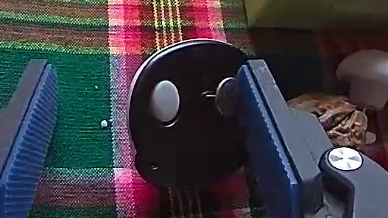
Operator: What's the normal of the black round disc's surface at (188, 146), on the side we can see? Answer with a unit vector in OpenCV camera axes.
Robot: x=0.22, y=0.16, z=-0.96
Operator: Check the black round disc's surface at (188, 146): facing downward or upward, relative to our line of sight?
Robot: down
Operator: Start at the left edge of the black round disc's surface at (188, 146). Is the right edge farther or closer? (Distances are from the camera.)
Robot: farther
